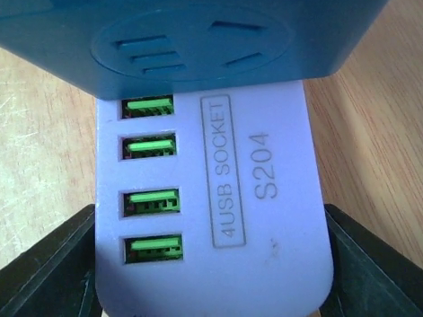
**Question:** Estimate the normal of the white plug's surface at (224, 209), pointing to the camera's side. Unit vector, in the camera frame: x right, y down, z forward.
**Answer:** (-0.06, -0.09, -0.99)

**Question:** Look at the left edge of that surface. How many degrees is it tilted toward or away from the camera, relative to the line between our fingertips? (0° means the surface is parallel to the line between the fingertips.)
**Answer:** Away from the camera by 3 deg

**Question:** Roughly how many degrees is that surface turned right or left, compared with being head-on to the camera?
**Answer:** Left by 1 deg

